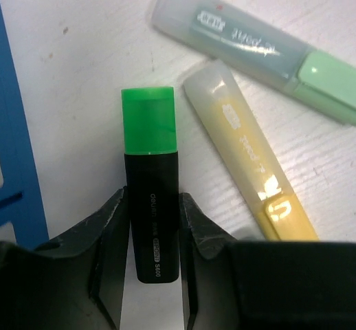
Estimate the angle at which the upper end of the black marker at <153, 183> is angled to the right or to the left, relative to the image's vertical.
left by 1°
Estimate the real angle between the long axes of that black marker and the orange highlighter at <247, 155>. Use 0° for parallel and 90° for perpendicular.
29°
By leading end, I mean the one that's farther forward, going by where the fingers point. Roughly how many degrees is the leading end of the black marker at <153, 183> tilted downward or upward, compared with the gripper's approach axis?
up by 50°
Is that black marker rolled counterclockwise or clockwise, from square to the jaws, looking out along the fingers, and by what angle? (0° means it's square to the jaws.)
CCW by 1°
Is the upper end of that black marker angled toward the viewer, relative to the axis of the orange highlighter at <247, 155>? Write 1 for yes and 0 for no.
1
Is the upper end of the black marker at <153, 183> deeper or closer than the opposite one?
closer
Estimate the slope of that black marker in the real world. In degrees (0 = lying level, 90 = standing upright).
1°
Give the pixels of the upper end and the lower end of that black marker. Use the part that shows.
<151, 87> and <156, 283>
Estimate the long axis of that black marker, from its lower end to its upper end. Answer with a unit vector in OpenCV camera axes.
[-0.01, -0.98, -0.18]
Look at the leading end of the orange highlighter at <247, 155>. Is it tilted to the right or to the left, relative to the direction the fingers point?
left
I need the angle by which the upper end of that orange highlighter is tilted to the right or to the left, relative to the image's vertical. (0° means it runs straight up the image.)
left by 27°
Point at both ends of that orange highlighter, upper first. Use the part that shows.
<202, 68> and <295, 249>
